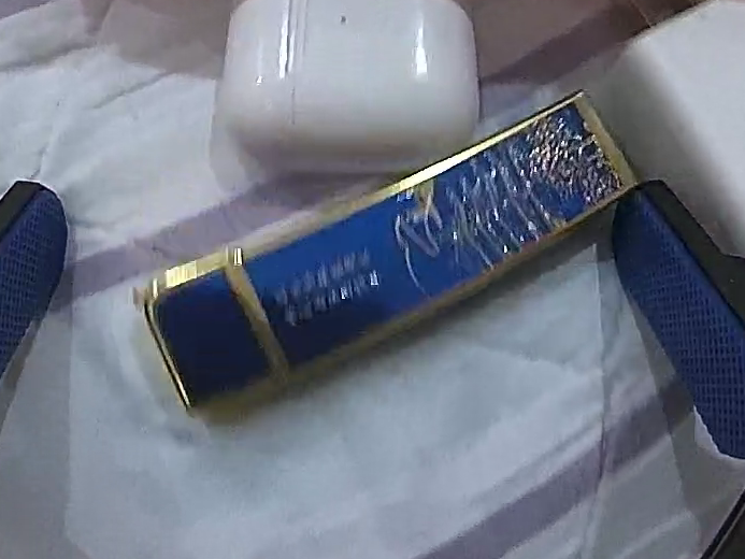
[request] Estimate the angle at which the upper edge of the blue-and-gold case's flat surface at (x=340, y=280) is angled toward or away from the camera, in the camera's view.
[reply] away by 2 degrees
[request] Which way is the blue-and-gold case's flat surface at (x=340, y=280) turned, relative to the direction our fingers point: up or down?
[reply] up
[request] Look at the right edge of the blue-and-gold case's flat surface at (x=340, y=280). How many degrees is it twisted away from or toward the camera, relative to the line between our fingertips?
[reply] away by 4 degrees
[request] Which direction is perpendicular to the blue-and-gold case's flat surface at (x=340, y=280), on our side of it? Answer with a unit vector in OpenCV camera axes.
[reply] (0.14, -0.04, -0.99)
